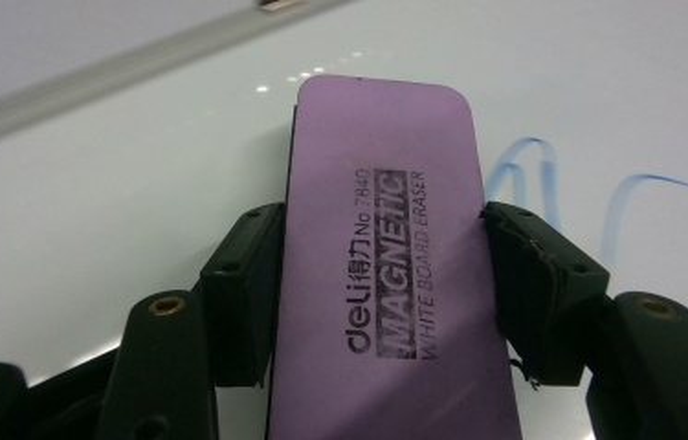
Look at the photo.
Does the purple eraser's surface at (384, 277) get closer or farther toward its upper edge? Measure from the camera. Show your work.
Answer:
Normal (right, down, forward): (0.08, -0.40, -0.91)
Result: farther
